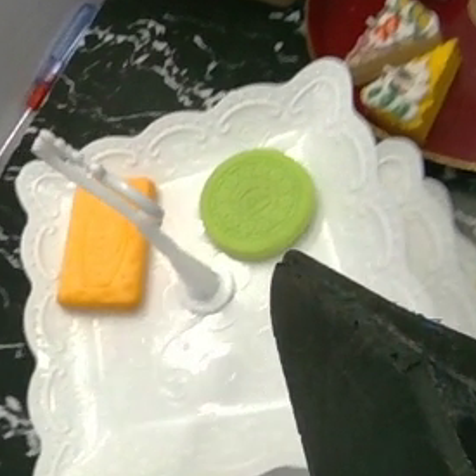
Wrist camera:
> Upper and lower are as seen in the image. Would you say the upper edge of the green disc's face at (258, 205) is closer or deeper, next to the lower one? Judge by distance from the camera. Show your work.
Normal (right, down, forward): [-0.25, -0.38, -0.89]
Result: deeper
